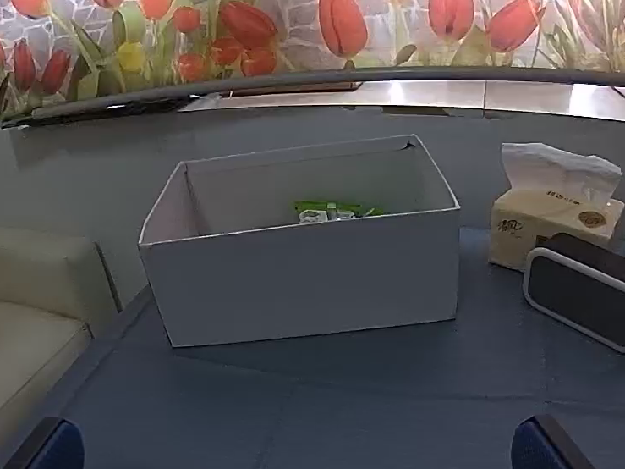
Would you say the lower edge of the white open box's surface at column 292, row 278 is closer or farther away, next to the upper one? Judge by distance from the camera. farther away
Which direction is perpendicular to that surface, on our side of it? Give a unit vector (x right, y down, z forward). [0.03, 0.46, -0.89]
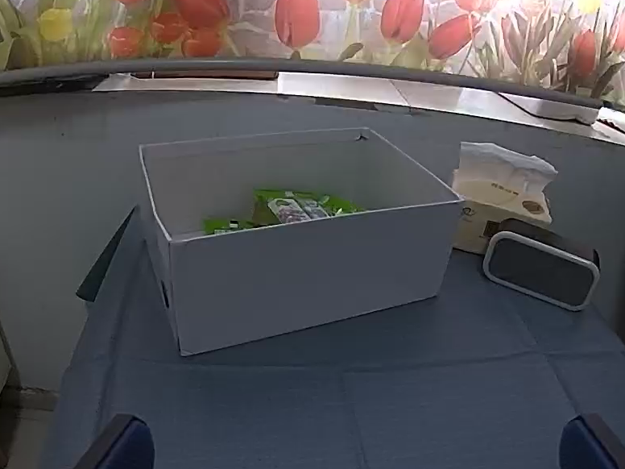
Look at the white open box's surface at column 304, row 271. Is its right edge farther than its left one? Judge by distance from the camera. yes
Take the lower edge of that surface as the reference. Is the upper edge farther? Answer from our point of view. no
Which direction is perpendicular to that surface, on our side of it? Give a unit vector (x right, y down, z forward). [0.41, 0.50, -0.77]
